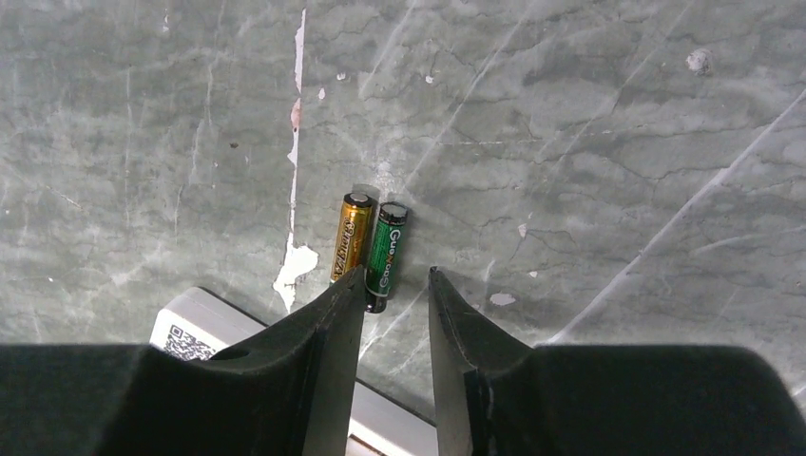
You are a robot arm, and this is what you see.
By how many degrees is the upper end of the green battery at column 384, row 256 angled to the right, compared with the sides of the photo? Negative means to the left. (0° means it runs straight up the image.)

11

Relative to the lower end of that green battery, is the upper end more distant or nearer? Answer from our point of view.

nearer

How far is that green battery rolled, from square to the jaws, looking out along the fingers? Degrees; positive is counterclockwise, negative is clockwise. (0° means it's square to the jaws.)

-12

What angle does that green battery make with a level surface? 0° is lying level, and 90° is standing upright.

1°

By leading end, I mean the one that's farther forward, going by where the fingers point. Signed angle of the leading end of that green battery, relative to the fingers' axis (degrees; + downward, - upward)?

-66

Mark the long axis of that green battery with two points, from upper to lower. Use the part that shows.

column 394, row 202 and column 373, row 312

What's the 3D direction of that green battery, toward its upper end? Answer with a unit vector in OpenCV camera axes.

[0.18, -0.88, -0.44]

